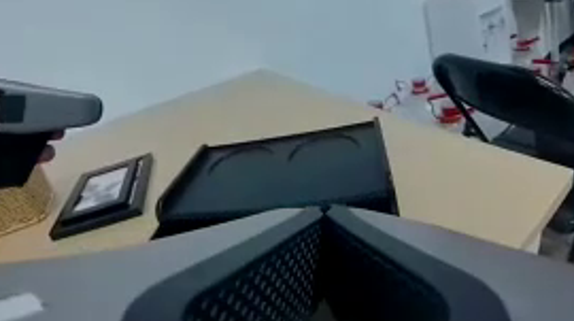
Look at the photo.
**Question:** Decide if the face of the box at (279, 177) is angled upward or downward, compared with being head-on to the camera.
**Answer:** Up

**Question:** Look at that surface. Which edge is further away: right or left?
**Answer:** Left

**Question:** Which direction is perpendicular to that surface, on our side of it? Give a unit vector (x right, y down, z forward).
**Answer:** (-0.26, -0.83, -0.50)

